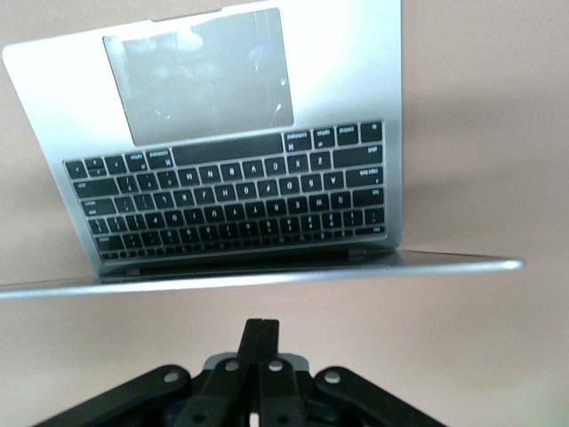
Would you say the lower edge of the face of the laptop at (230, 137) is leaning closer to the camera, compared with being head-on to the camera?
nope

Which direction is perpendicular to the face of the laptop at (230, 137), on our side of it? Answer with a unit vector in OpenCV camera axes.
[-0.05, 0.39, -0.92]

